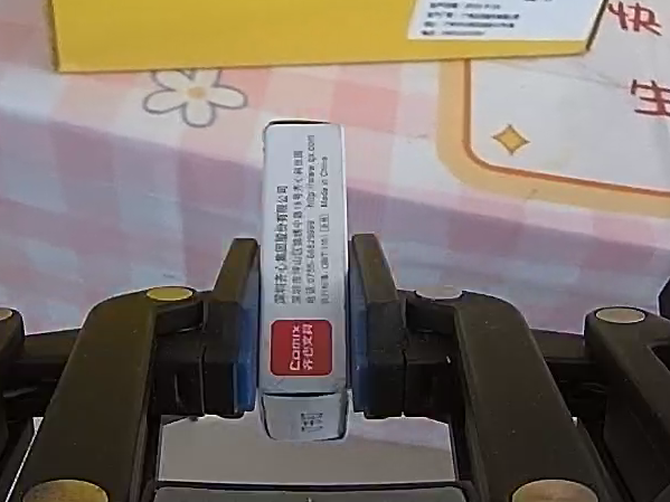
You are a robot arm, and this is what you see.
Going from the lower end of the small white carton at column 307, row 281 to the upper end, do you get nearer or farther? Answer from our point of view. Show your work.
Ends: upper column 314, row 120; lower column 301, row 442
Axis, lower to upper (right, down, forward): [0.02, -0.88, 0.48]
Result: farther

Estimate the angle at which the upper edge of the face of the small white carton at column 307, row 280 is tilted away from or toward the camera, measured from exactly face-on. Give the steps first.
Normal (right, down, forward): [0.02, -0.49, -0.87]
Result: away by 27 degrees

